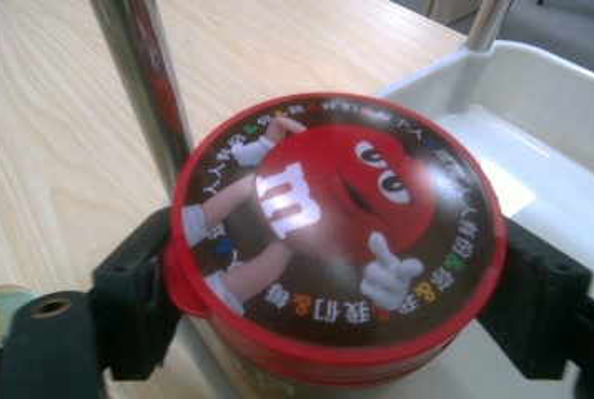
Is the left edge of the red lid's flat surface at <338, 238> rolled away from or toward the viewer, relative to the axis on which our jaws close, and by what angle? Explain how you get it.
Normal (right, down, forward): x=0.02, y=-0.58, z=-0.81
Line between the fingertips: x=1.00, y=0.01, z=0.03
Result: Away by 1°.
